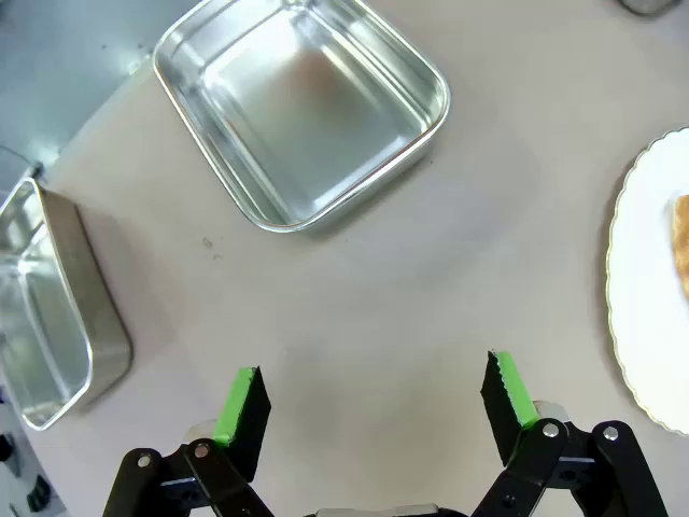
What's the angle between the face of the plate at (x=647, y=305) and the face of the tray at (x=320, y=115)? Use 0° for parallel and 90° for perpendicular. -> 2°
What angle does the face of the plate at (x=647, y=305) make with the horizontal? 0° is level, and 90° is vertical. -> 1°
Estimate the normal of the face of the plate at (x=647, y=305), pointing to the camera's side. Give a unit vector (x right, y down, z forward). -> x=-0.14, y=-0.11, z=-0.98
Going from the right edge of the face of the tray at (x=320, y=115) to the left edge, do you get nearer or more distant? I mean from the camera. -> more distant
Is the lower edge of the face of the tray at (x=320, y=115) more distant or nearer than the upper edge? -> nearer
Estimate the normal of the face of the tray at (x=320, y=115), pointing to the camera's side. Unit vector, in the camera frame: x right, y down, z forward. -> x=-0.18, y=-0.08, z=-0.98
